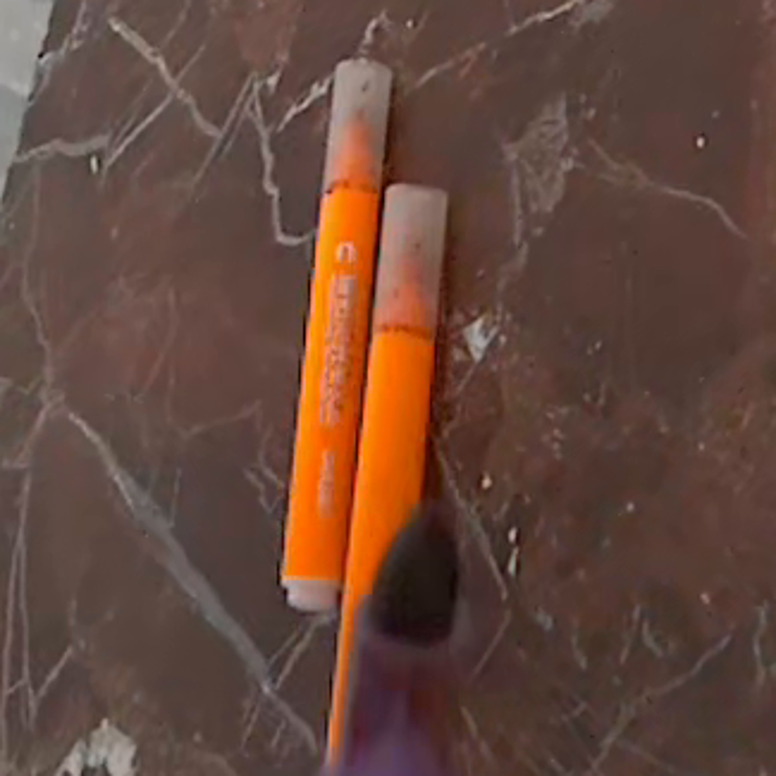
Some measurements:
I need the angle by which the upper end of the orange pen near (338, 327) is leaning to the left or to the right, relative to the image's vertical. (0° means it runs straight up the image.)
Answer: right by 6°
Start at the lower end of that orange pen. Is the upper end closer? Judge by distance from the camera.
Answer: no
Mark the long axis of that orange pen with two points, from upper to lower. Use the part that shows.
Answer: (365, 60) and (309, 610)
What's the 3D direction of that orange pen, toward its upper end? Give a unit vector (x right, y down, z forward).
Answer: x=0.08, y=-0.95, z=0.30
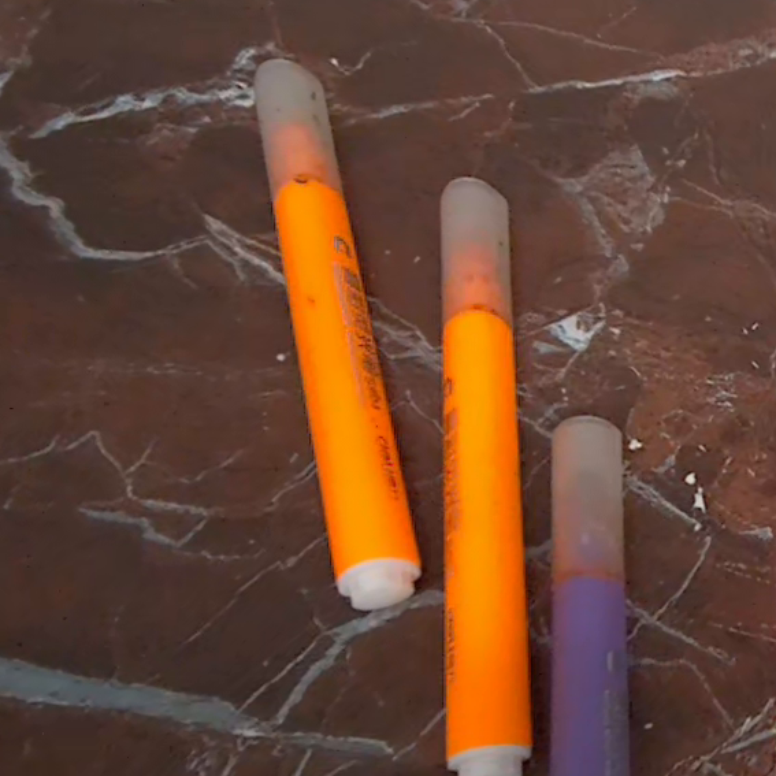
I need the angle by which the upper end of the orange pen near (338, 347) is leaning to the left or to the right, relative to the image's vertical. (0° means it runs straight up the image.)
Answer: left by 10°
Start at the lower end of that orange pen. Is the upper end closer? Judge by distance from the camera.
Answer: no
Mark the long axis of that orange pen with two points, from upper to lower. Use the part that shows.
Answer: (286, 60) and (384, 607)
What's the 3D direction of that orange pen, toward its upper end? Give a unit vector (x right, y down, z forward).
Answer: x=-0.14, y=-0.84, z=0.53
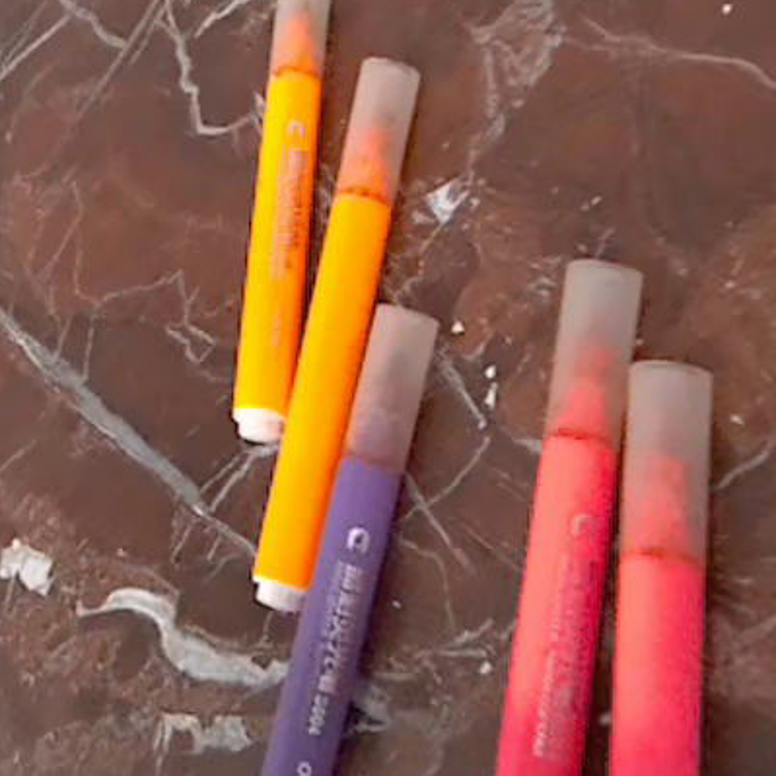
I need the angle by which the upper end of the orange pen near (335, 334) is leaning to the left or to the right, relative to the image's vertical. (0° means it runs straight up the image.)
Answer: right by 12°
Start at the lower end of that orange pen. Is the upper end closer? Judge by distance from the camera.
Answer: no
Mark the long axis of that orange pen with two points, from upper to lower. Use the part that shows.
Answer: (393, 61) and (277, 607)
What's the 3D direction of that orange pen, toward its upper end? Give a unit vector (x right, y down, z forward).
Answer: x=0.21, y=-0.96, z=0.19
